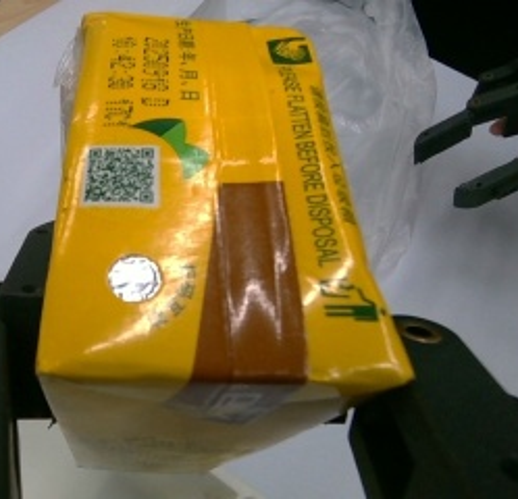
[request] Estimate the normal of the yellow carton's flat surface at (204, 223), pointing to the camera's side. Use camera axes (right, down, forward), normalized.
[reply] (0.30, -0.46, -0.84)
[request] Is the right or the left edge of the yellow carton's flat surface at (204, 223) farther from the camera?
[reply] Right.
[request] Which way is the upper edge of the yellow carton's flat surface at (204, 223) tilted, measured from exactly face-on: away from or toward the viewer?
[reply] Away.
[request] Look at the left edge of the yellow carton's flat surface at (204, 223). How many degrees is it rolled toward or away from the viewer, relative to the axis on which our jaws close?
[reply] Toward by 2°.
